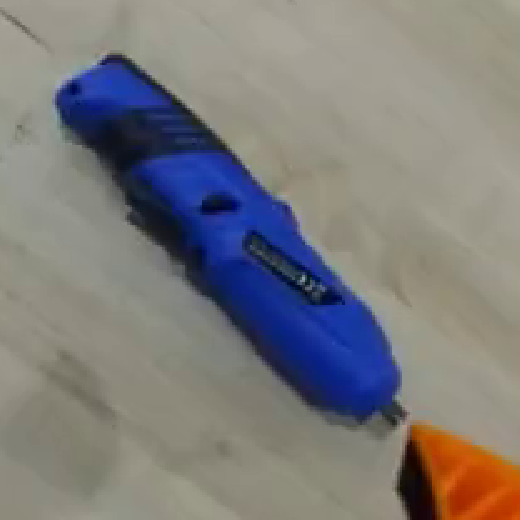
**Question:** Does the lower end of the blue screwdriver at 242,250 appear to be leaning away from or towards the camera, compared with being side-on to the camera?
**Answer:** Towards

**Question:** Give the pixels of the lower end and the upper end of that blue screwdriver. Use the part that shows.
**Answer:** 398,423 and 79,70

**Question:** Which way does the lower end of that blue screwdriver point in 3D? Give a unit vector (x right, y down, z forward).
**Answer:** x=0.67, y=0.73, z=-0.15

